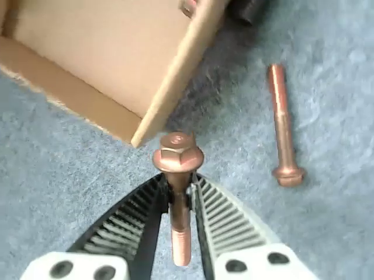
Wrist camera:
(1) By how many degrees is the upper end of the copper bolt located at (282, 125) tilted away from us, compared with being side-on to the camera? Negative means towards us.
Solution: -7
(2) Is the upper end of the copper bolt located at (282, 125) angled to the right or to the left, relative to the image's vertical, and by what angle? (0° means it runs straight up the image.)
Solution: 7 degrees to the left.
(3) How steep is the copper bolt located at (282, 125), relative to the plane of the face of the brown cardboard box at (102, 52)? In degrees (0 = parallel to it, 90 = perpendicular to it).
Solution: 6 degrees.
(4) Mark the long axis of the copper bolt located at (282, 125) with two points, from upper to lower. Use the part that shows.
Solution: (275, 63) and (290, 186)
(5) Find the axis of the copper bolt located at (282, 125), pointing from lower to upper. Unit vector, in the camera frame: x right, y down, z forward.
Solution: [-0.17, -0.98, -0.12]
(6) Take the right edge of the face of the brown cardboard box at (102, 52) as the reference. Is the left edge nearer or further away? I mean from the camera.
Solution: Further away.
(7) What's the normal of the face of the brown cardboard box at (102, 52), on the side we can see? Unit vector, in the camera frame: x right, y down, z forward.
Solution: [-0.19, 0.26, -0.95]
